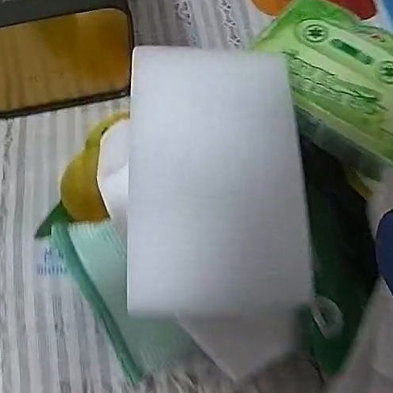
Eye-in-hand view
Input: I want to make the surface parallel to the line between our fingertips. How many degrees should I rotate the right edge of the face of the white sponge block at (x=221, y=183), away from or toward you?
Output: Turn it 4 deg toward me.
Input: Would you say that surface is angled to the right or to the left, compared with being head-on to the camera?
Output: To the right.
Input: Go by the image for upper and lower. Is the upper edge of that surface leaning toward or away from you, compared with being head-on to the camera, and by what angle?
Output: 18 deg away from me.
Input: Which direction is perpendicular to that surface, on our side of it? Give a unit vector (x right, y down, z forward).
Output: x=0.12, y=-0.27, z=-0.95
